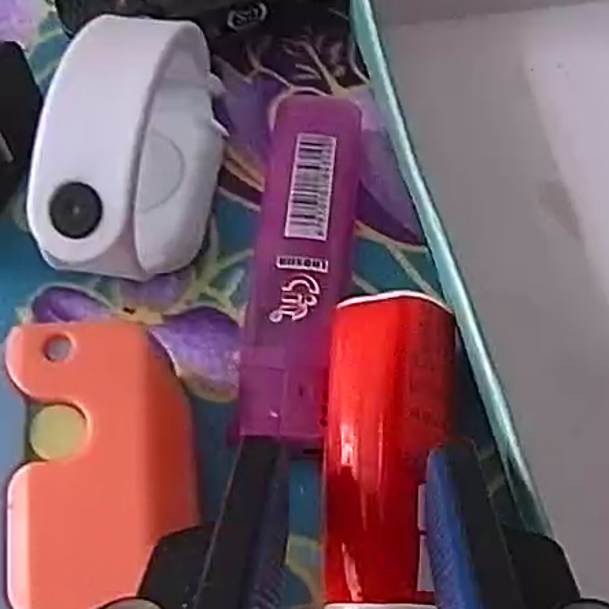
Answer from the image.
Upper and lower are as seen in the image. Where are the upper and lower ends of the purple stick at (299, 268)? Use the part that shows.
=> (327, 95) and (271, 440)
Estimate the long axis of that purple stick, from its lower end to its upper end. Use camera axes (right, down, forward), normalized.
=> (0.14, -0.88, 0.46)
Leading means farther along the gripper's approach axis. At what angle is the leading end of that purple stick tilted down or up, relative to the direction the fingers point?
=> Up by 42 degrees
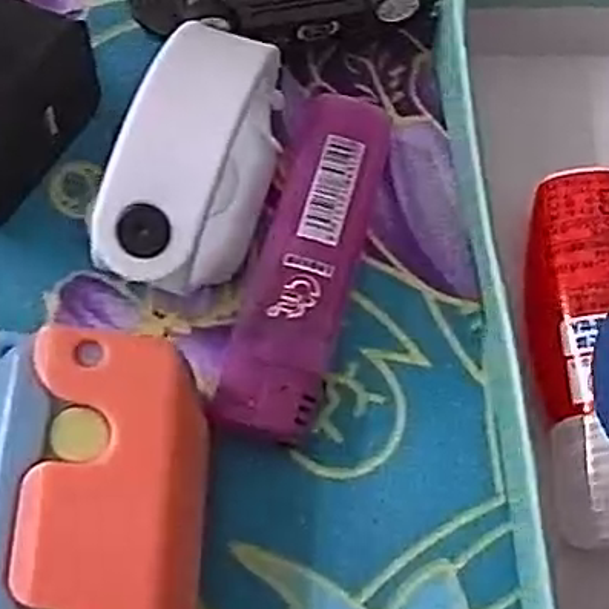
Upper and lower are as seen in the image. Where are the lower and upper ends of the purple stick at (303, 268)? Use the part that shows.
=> (252, 440) and (351, 95)
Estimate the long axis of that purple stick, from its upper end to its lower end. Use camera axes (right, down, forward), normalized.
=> (-0.24, 0.89, -0.39)
